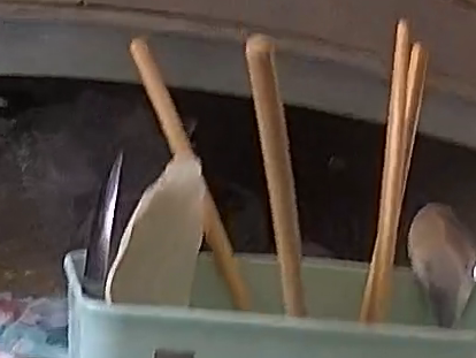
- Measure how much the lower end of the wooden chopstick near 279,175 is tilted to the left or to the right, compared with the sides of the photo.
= 8 degrees to the right
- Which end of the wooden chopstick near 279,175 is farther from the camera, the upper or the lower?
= the lower end
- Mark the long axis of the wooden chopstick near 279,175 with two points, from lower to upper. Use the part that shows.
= 296,317 and 257,35
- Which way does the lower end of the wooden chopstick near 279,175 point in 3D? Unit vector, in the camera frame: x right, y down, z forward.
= [0.14, 0.80, 0.58]
